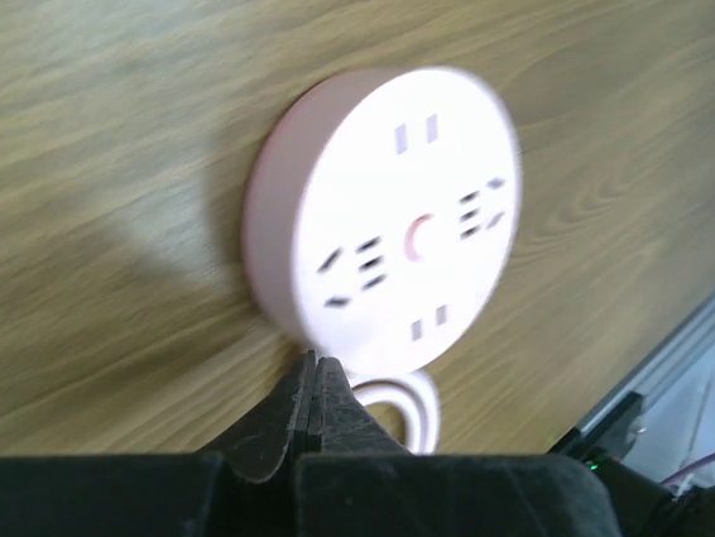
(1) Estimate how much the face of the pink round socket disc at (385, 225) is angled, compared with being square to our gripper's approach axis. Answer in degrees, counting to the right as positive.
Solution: 39
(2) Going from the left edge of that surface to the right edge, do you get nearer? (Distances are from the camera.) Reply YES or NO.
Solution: NO
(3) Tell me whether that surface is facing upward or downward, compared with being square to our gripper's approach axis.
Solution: up
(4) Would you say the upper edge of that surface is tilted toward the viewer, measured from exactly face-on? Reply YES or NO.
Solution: YES
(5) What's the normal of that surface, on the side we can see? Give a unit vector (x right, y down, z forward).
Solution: [0.62, 0.28, -0.73]
